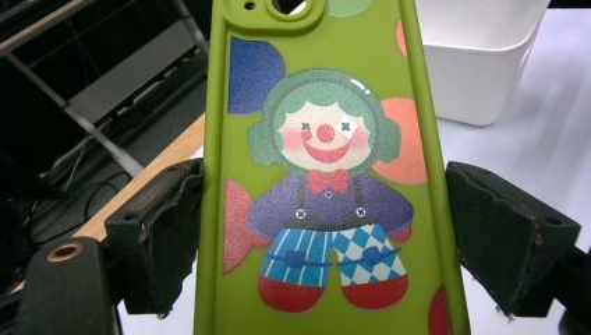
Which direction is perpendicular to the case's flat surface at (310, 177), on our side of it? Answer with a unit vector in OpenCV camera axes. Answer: [0.03, -0.27, -0.96]
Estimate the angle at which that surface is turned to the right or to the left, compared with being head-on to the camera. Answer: right by 5°
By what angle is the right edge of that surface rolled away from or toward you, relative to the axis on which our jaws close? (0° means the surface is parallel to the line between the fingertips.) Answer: away by 2°
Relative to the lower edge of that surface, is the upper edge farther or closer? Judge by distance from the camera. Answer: farther
